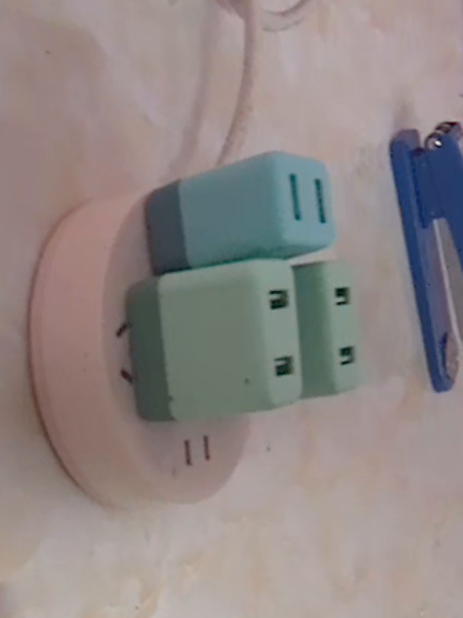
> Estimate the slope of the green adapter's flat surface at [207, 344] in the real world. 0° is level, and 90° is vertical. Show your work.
Normal (right, down, forward): (-0.43, 0.04, -0.90)
Up: (0.87, -0.13, -0.47)
Result: 88°
